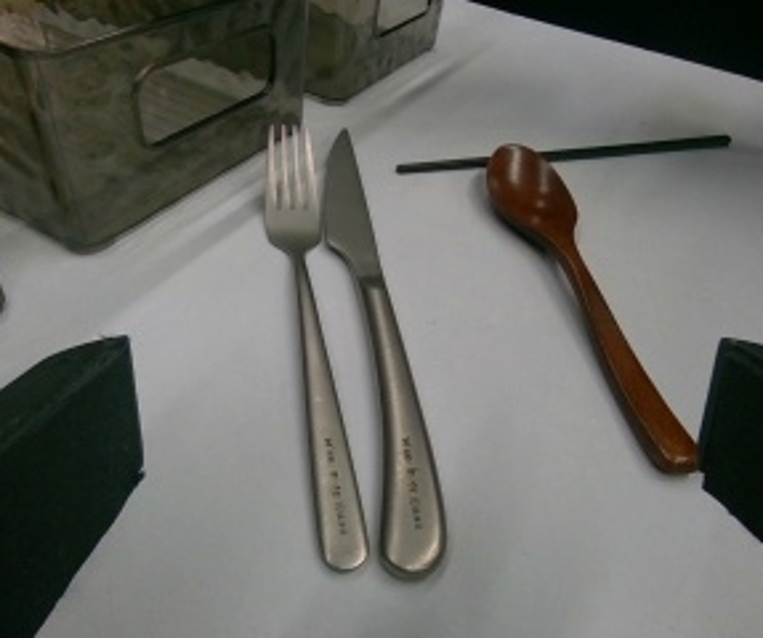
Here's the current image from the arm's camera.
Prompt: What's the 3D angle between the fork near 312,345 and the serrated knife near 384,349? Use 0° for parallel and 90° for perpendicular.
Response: 1 degree

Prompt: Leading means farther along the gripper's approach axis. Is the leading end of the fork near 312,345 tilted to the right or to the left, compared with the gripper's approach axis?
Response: Left

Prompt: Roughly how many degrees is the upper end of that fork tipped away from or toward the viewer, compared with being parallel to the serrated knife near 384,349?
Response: 0 degrees

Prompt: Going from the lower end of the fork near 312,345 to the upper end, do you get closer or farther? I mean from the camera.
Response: Farther

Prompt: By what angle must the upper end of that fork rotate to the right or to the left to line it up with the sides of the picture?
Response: Turn it 9 degrees right

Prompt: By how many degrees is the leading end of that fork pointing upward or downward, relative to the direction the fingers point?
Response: 29 degrees up

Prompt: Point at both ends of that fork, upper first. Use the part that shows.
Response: 279,125 and 347,570

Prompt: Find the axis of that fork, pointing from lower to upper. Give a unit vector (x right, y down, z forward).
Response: x=-0.19, y=-0.71, z=0.68

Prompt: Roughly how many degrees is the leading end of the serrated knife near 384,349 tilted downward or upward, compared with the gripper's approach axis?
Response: 29 degrees up

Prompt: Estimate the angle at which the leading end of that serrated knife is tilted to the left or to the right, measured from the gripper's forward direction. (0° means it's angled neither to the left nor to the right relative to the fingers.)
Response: 10 degrees left

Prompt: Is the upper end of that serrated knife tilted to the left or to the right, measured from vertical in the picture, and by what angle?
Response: 13 degrees left

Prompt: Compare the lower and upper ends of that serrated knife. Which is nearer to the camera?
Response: Lower

